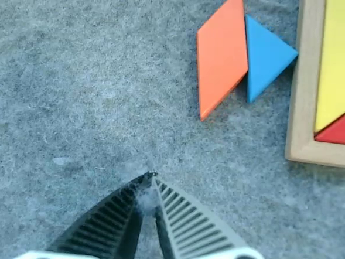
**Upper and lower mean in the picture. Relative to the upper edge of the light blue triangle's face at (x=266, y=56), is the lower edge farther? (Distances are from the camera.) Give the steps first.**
Normal (right, down, forward): [-0.11, -0.20, -0.97]
Result: No

